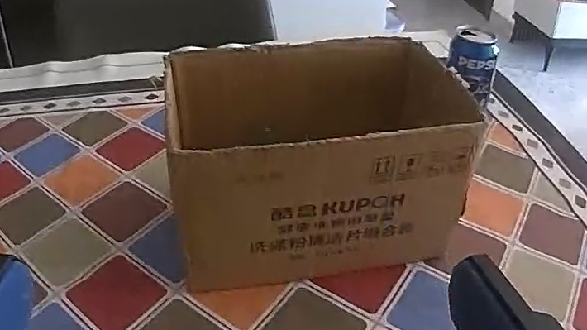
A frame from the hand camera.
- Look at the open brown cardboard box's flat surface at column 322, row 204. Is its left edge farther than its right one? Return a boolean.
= false
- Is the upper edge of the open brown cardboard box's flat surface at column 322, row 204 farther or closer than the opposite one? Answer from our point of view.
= closer
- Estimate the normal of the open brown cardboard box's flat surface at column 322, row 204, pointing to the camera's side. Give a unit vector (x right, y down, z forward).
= (0.18, 0.63, -0.75)
